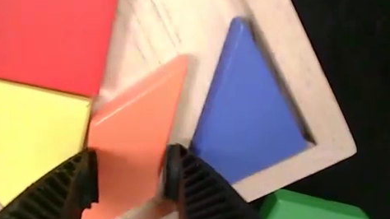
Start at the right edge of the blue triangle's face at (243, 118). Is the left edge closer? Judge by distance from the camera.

yep

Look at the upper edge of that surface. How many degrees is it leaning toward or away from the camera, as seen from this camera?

28 deg toward

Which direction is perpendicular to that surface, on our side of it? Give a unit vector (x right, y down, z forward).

x=0.14, y=0.43, z=-0.89

